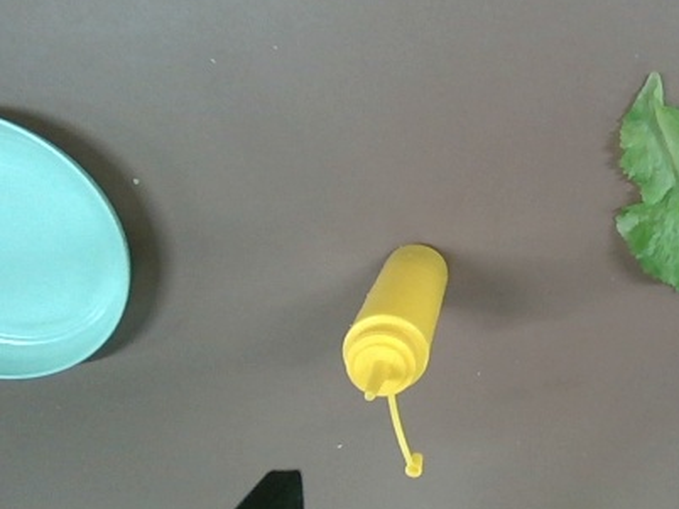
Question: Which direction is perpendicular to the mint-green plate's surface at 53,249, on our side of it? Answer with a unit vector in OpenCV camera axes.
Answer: (-0.26, 0.33, -0.91)

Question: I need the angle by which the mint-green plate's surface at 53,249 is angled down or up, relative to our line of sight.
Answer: down by 23°

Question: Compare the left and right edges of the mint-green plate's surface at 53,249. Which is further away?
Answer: the left edge

